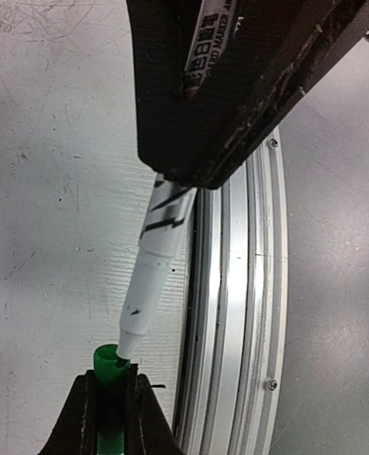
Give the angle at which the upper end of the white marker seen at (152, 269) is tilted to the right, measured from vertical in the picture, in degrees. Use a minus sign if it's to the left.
17
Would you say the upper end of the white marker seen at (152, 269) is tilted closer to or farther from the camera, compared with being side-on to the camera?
Closer to the camera
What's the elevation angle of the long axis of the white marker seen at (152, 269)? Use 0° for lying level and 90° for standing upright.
26 degrees
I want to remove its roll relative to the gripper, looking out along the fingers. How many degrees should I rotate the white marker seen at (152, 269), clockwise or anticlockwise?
Turn it anticlockwise by 16 degrees
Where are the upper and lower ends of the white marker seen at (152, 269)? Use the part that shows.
(178, 180) and (122, 358)
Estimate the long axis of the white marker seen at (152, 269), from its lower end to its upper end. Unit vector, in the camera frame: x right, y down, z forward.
x=0.29, y=-0.95, z=-0.12
